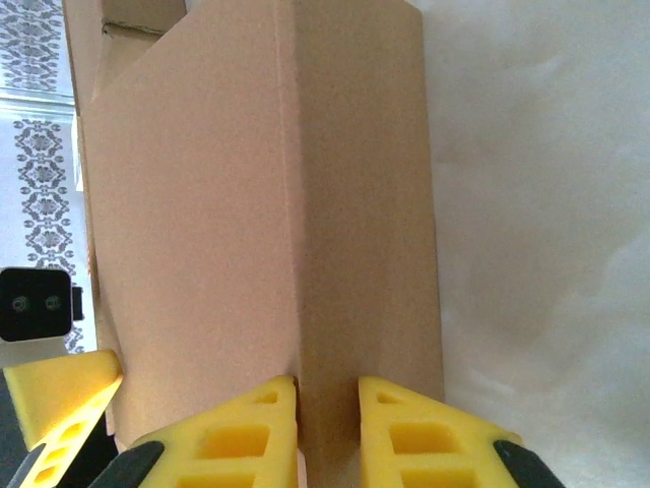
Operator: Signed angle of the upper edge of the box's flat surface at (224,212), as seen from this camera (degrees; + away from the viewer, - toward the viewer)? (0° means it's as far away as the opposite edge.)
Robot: -4
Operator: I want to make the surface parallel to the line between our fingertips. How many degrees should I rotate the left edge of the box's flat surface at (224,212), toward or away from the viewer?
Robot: Turn it toward the viewer by 45 deg
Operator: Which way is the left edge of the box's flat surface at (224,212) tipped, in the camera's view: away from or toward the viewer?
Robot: Away
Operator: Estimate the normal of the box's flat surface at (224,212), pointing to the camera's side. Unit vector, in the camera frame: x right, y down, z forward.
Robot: [-0.70, 0.08, -0.71]
